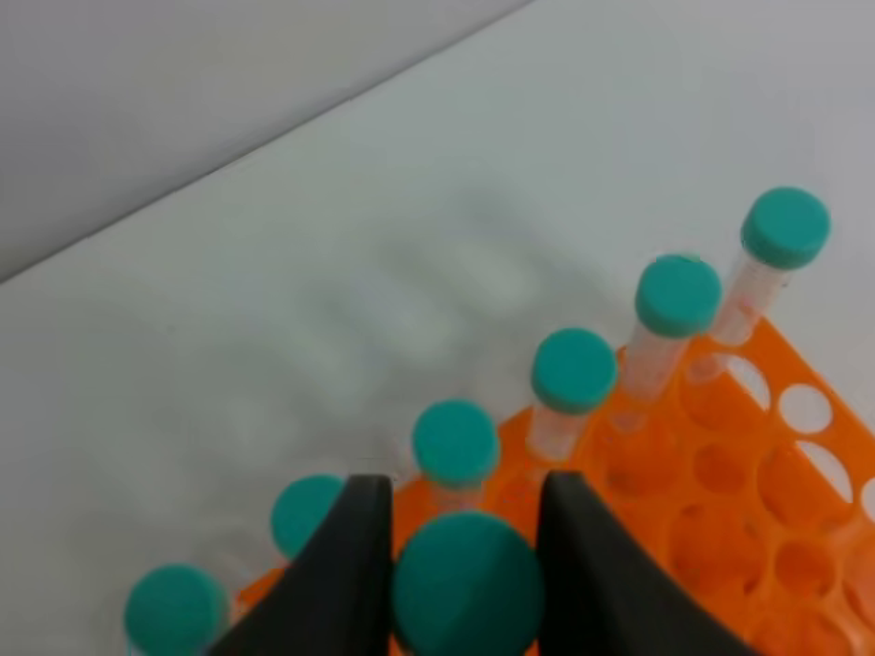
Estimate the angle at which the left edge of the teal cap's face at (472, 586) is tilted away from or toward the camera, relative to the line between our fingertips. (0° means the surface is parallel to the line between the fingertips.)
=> 0 degrees
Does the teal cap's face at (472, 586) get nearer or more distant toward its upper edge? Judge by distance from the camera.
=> more distant
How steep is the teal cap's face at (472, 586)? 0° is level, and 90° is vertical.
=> 1 degree
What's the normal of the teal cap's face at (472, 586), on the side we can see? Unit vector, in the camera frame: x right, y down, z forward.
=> x=-0.02, y=-0.46, z=-0.89
